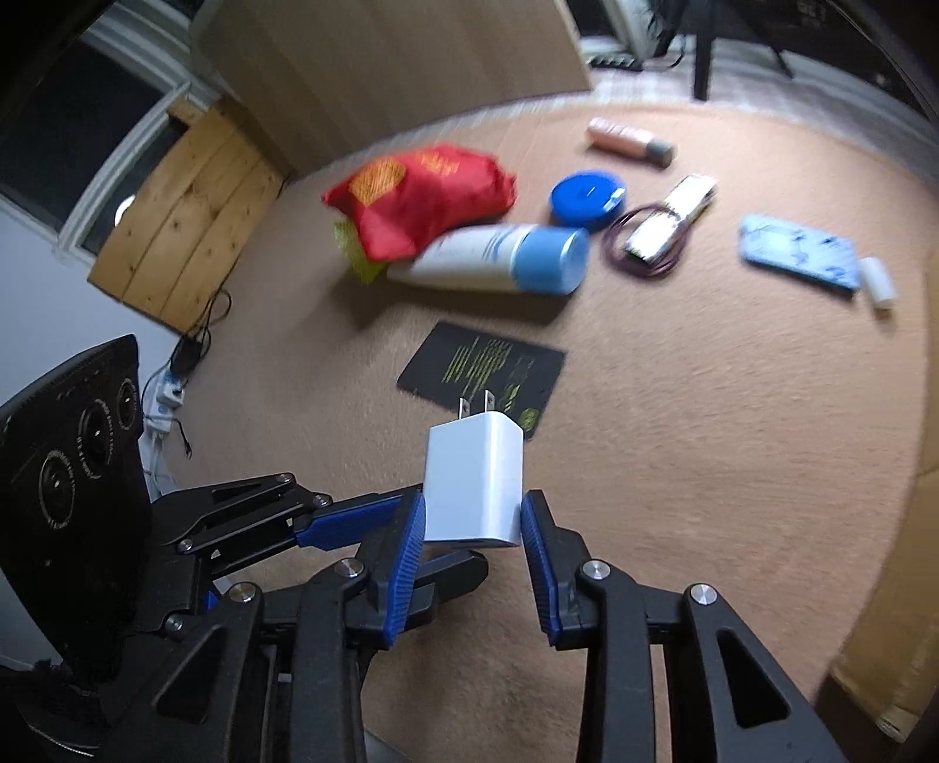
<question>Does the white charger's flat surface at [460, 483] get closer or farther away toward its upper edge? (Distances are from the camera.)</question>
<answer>Farther away</answer>
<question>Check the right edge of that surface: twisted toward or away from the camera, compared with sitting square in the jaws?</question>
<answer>Toward</answer>
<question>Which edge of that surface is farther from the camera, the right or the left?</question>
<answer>Left</answer>
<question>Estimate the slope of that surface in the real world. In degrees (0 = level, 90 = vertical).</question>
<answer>10°</answer>
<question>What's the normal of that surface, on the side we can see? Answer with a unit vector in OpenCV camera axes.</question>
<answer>x=-0.54, y=-0.48, z=-0.69</answer>
